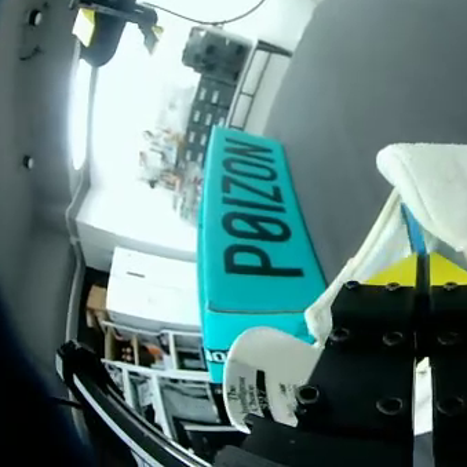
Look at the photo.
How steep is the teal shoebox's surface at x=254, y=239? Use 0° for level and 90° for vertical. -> 88 deg.
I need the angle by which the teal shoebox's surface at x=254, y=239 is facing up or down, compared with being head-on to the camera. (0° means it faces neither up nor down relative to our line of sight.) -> 42 deg up.
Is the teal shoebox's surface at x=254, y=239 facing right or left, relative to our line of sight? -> Right.
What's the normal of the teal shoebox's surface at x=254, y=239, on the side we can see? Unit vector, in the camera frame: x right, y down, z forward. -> (0.15, -0.67, -0.73)
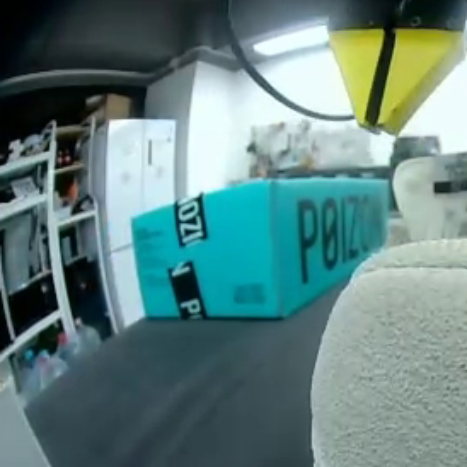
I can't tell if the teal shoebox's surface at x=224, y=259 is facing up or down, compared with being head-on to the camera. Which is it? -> Down.
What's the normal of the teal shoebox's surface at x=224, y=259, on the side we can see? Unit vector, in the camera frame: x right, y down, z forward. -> (-0.63, 0.16, -0.76)
